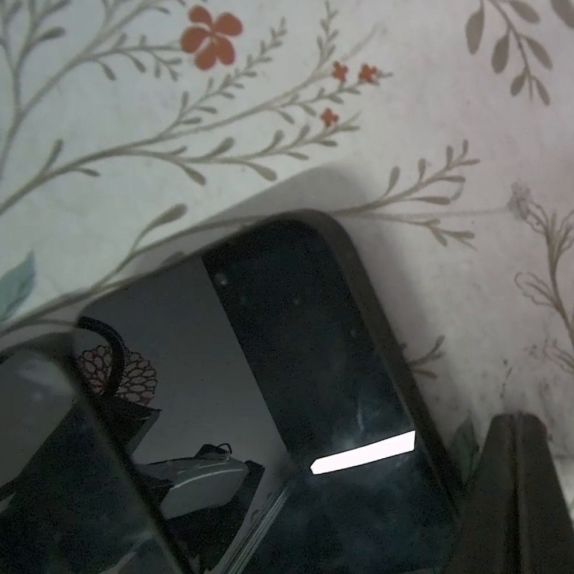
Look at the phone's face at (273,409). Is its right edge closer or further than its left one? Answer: closer
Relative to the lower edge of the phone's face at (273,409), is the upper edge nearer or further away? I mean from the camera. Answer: nearer
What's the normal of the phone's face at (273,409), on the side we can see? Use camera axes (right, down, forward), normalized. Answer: x=-0.54, y=0.27, z=-0.79
